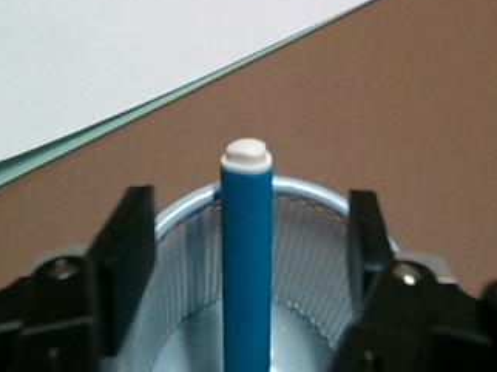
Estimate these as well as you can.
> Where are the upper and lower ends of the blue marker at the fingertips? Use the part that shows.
246,139 and 247,371
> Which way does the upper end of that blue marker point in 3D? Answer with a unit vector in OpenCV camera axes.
[-0.01, -0.90, -0.44]
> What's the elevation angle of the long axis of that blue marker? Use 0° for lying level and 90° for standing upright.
54°
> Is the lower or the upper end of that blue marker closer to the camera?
the upper end
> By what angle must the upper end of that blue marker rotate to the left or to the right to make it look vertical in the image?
0°
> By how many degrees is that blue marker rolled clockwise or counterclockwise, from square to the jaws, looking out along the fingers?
1° clockwise
